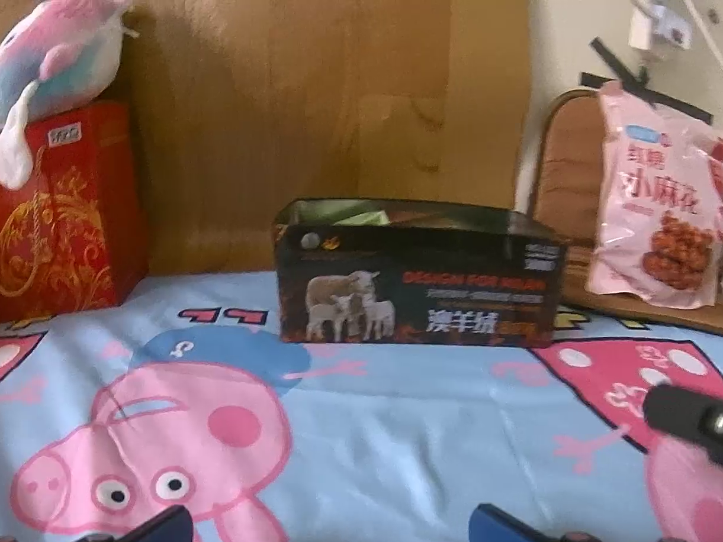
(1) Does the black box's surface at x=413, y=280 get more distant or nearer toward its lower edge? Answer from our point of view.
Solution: More distant.
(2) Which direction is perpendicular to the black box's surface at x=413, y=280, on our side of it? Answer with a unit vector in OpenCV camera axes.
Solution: [0.04, 0.29, -0.96]
